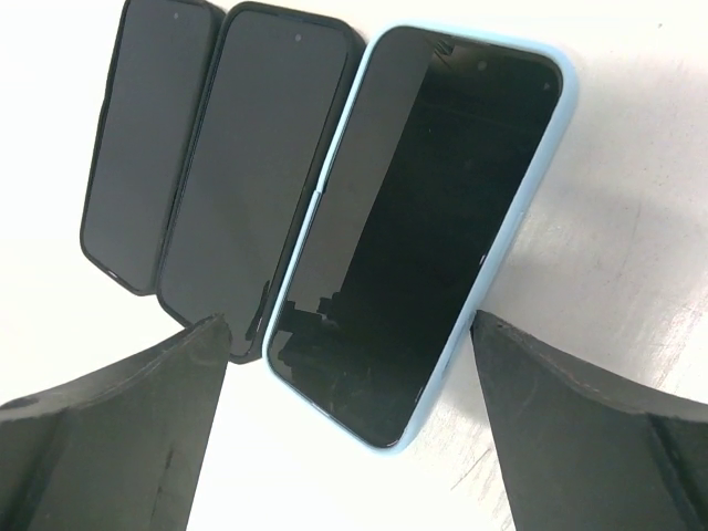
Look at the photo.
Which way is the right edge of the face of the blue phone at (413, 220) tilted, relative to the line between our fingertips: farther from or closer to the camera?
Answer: closer
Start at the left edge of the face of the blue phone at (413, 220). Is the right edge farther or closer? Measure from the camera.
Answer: closer
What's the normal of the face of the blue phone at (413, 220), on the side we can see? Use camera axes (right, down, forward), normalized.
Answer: x=-0.52, y=0.02, z=-0.85
